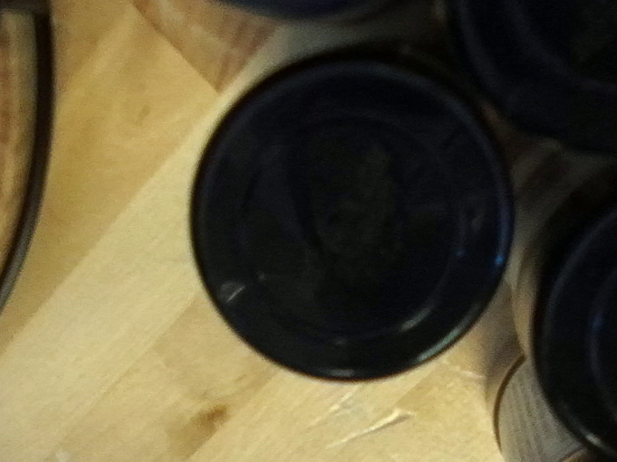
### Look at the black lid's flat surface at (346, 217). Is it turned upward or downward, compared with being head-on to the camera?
Down.

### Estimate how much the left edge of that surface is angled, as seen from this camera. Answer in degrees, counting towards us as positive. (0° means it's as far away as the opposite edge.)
-2

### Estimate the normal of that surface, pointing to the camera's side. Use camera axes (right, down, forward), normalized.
x=-0.07, y=0.18, z=-0.98

